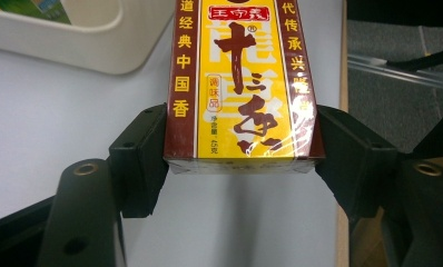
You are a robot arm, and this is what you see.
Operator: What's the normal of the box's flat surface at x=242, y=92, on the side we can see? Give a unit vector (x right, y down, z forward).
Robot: [0.02, -0.36, -0.93]
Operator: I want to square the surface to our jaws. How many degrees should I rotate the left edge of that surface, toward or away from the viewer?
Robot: Turn it away from the viewer by 2 degrees.
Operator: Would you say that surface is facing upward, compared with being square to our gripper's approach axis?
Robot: Yep.
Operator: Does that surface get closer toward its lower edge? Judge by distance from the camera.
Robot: Yep.
